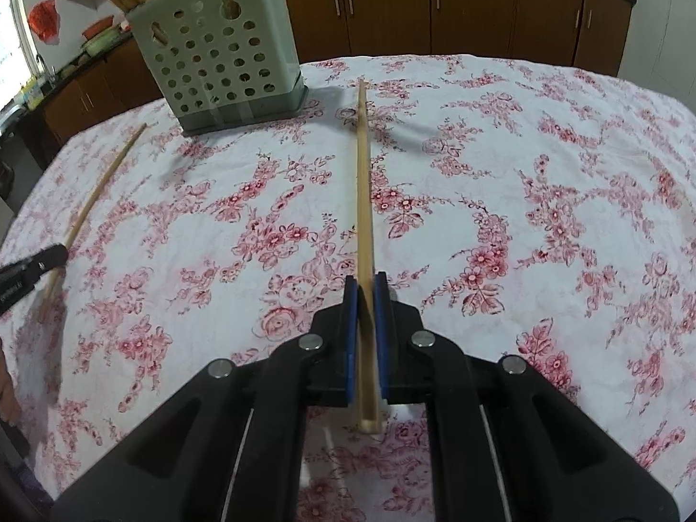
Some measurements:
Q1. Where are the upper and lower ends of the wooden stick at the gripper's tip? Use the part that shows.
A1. (361, 79) and (369, 433)

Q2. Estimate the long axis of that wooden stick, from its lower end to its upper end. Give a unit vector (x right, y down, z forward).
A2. [0.02, -0.85, 0.53]

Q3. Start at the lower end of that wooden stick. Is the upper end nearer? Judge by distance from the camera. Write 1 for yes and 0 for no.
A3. 0

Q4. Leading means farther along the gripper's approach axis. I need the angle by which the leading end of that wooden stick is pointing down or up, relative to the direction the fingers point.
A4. Up by 34 degrees.

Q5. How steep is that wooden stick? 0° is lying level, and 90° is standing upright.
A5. 1 degree.

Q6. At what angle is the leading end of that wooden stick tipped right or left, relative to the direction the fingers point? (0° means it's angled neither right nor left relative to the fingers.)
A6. Left by 1 degree.

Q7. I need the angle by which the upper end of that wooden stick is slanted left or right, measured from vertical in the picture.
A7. Left by 1 degree.

